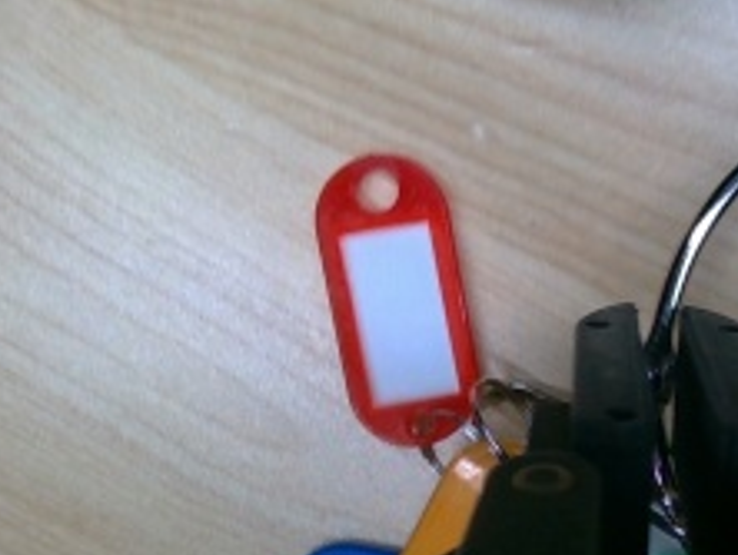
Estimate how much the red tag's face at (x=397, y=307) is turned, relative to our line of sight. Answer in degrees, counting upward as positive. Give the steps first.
Normal (right, down, forward): (-0.22, 0.00, -0.98)
Result: -2

